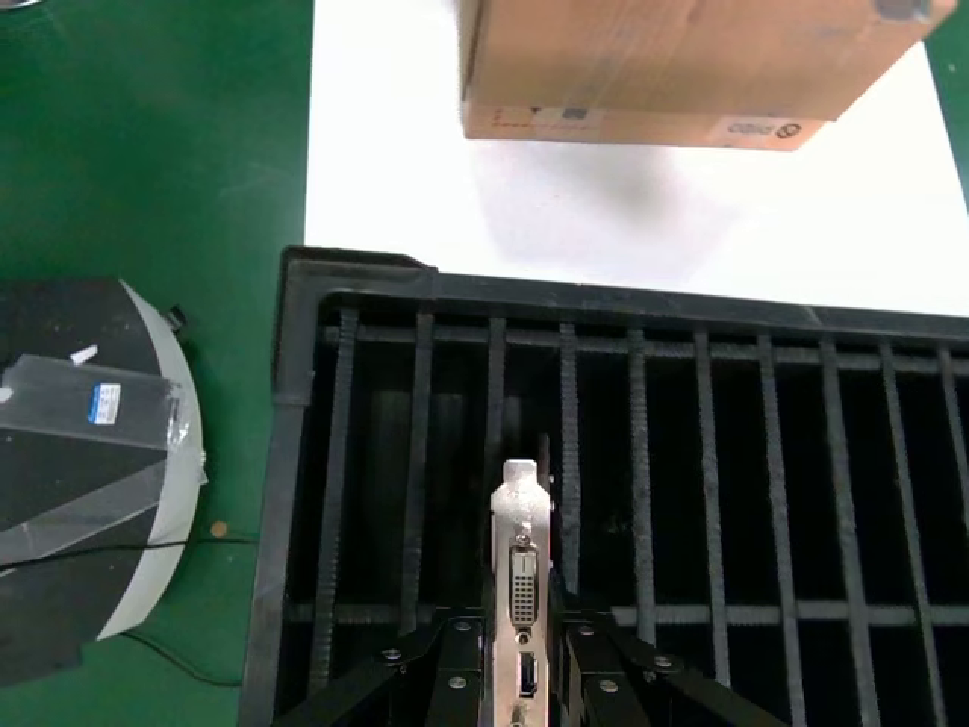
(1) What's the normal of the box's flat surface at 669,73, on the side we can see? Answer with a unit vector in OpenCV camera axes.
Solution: [0.05, 0.97, -0.23]
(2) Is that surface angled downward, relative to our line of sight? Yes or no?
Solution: yes
